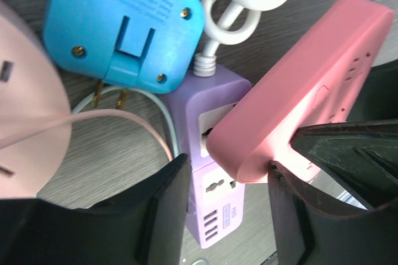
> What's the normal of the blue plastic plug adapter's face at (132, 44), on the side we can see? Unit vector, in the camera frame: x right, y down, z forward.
(0.49, 0.49, -0.73)
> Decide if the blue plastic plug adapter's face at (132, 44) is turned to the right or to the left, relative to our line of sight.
right
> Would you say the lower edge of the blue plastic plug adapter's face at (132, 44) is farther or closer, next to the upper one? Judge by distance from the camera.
farther
